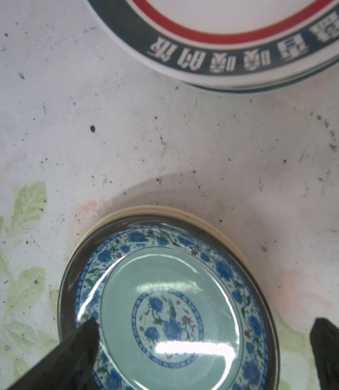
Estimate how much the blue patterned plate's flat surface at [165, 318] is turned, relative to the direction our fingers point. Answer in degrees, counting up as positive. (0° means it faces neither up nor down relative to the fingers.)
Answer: 21
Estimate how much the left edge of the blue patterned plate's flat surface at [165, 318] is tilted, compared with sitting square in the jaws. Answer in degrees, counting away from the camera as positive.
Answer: 16
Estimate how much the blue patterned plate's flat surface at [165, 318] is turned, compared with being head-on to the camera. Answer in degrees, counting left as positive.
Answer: 29
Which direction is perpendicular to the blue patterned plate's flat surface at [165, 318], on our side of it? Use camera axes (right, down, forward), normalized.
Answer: [-0.42, 0.06, -0.90]
